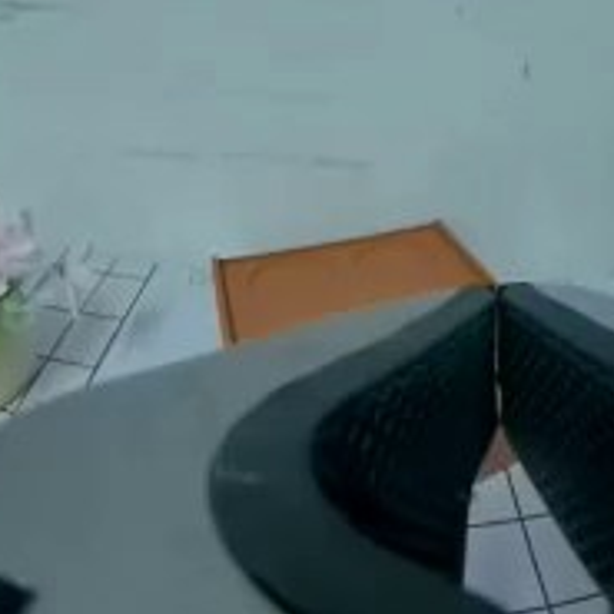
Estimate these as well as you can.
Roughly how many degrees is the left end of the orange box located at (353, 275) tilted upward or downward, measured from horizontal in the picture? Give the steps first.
Ends: left (213, 301); right (484, 244)
Result: 12° downward
